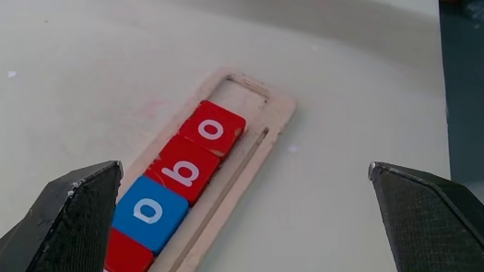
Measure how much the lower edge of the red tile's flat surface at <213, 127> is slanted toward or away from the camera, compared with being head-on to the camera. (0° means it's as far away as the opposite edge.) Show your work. Normal (right, down, forward): [0.15, -0.54, -0.83]
Result: toward by 34°
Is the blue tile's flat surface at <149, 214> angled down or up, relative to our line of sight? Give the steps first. Normal (right, down, forward): [0.16, -0.58, -0.80]
Result: up
